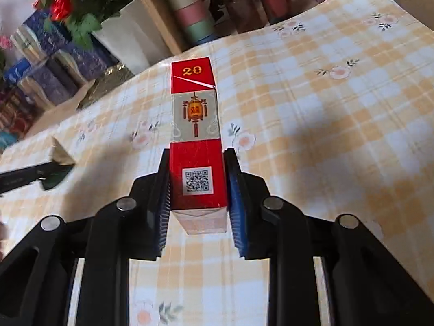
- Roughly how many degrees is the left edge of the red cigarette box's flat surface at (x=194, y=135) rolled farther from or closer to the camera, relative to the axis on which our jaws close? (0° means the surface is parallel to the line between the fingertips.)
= farther by 6 degrees
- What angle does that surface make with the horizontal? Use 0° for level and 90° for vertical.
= 24 degrees
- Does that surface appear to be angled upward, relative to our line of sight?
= yes
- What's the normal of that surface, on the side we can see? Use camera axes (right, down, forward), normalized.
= [-0.03, -0.41, -0.91]
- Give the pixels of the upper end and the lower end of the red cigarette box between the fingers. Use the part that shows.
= (x=191, y=58) and (x=201, y=234)
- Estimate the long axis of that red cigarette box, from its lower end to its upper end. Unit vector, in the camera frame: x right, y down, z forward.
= [-0.09, -0.92, 0.39]
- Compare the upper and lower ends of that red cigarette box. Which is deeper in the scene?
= upper
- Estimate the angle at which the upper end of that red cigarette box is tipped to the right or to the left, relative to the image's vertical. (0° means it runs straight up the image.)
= left by 3 degrees
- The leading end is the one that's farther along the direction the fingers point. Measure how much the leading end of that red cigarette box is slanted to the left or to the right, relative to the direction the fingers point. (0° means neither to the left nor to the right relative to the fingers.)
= left by 4 degrees
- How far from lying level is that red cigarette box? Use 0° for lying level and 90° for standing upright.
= 15 degrees
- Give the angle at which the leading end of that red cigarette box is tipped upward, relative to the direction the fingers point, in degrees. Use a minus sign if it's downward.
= 37
